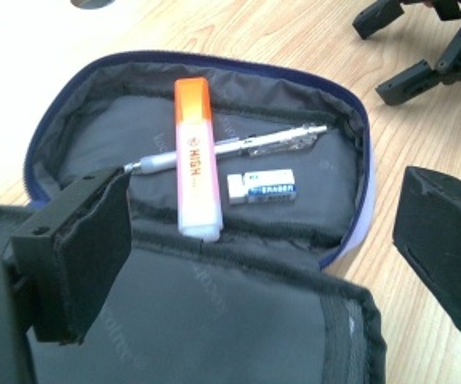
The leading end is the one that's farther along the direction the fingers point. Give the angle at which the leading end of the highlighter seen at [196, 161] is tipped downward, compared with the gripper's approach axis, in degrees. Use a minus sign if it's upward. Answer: -42
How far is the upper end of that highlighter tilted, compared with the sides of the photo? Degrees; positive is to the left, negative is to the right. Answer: 4
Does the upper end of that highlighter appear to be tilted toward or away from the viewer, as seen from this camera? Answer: Away
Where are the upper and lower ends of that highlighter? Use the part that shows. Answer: [190, 78] and [202, 242]
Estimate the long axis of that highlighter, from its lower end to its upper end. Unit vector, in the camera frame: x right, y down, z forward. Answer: [-0.11, -0.87, 0.49]
